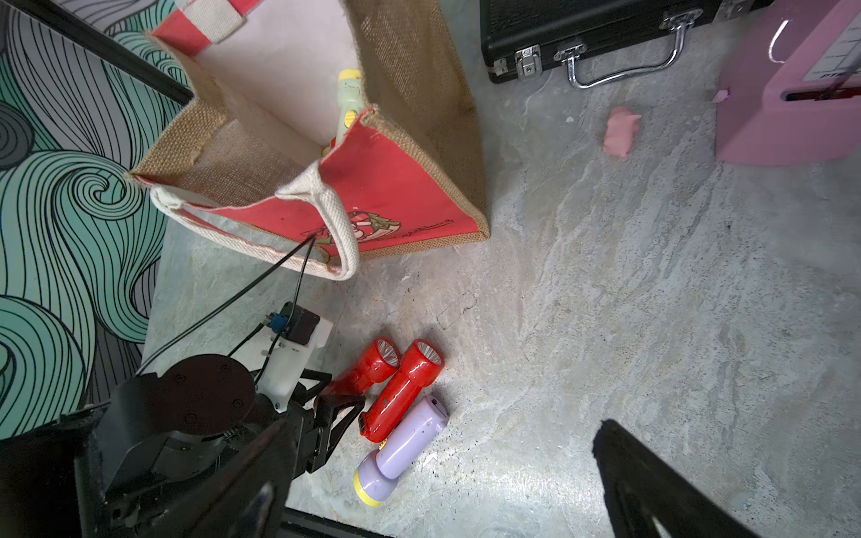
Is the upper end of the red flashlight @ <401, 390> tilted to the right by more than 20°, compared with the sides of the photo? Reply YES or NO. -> YES
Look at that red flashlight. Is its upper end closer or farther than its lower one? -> Closer.
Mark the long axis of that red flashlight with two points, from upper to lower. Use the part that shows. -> <433, 347> and <366, 438>
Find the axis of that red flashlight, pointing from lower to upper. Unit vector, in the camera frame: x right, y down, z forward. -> [0.60, -0.79, -0.15]
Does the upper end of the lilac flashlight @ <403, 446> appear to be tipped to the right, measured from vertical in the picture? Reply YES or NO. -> YES
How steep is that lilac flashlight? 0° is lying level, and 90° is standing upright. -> 3°.
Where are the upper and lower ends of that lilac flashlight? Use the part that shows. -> <440, 401> and <360, 498>
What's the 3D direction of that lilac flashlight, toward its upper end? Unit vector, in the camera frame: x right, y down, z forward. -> [0.66, -0.75, -0.06]
